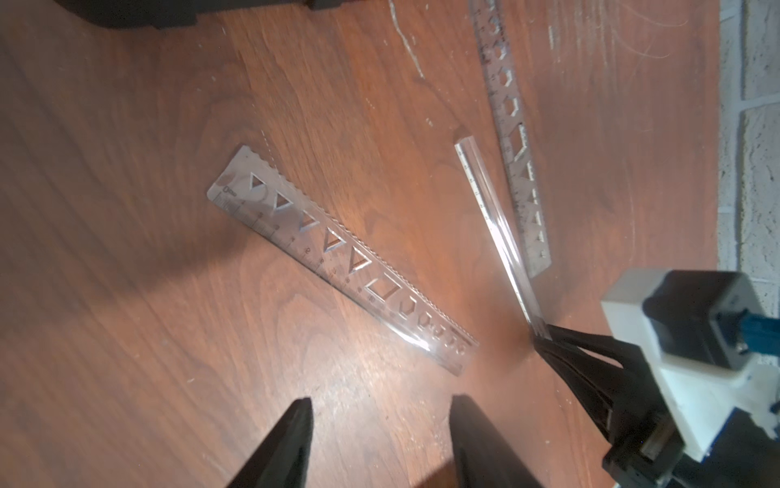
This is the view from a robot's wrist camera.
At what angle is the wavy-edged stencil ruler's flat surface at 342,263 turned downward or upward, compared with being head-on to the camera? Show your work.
Normal (right, down, forward): (0.43, 0.10, -0.90)
Result: 10° down.
